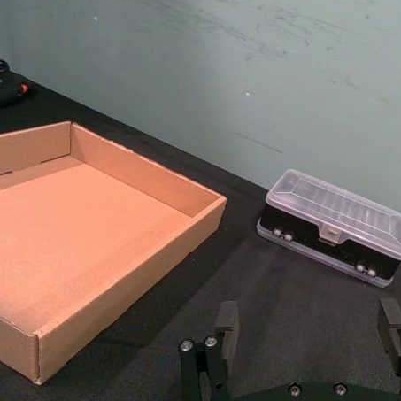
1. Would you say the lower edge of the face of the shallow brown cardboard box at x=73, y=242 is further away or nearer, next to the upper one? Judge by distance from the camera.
nearer
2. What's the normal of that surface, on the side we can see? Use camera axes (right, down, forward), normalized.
x=0.21, y=-0.83, z=-0.52
